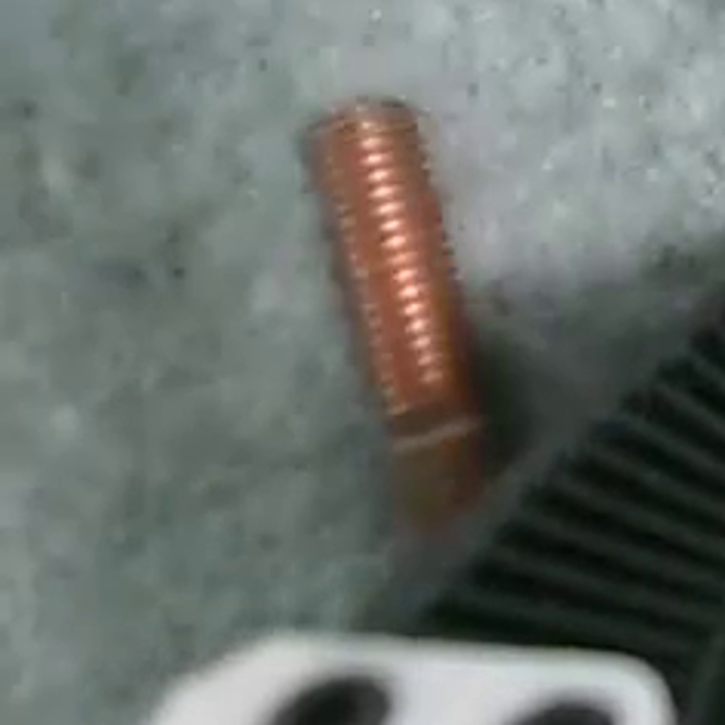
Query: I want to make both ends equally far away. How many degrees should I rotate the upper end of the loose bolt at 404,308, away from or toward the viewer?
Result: Turn it 6° away from the viewer
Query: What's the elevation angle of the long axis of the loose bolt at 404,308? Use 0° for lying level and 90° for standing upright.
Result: 0°
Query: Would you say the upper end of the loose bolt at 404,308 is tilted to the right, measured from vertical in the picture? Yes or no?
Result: No
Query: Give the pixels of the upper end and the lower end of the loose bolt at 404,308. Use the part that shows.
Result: 351,102 and 458,518
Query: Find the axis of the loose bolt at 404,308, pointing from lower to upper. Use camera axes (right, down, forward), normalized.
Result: x=-0.27, y=-0.95, z=-0.13
